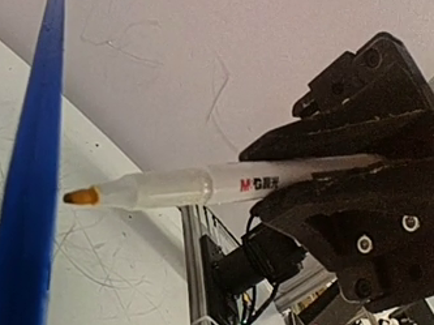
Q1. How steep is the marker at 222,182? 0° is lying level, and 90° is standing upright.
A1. 34 deg

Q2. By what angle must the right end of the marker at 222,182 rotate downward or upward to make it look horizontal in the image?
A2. Turn it 8 deg down

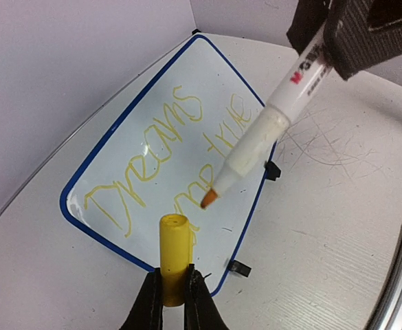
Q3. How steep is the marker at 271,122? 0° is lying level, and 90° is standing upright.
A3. 33 deg

